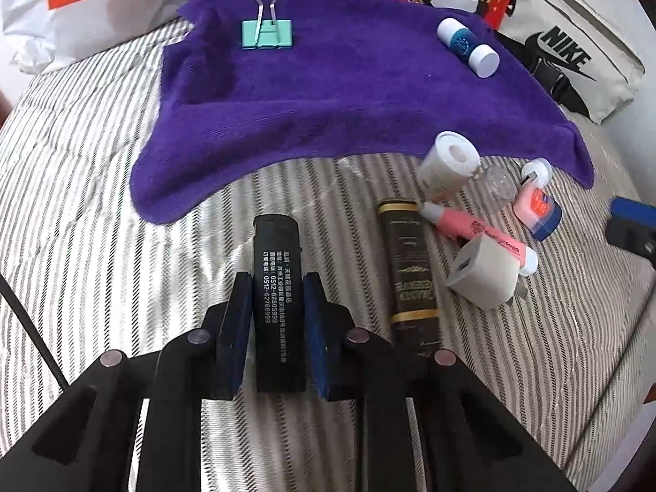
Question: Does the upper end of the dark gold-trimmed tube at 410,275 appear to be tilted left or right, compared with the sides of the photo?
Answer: left

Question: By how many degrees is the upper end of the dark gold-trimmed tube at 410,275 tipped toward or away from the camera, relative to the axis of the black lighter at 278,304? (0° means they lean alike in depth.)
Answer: away by 2 degrees

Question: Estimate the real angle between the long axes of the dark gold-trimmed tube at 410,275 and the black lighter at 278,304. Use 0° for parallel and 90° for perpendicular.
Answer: 3 degrees

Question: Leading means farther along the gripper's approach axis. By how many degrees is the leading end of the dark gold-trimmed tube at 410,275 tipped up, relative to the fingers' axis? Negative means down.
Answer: 44

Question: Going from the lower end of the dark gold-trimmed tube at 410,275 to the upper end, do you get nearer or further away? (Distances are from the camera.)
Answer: further away

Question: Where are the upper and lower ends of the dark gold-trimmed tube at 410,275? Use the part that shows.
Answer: 395,197 and 419,354

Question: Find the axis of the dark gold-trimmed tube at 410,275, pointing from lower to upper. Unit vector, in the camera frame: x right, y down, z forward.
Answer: x=-0.07, y=-0.92, z=0.39

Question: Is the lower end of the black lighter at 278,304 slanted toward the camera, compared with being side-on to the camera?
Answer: yes

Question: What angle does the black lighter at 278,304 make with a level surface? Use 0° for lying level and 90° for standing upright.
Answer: 0 degrees

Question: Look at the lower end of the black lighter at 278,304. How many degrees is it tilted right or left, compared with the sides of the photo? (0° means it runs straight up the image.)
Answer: right by 3 degrees

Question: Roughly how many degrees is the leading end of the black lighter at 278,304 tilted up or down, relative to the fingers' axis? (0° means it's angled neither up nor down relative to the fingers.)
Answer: up by 44 degrees

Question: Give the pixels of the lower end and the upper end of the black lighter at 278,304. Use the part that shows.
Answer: 282,393 and 274,213

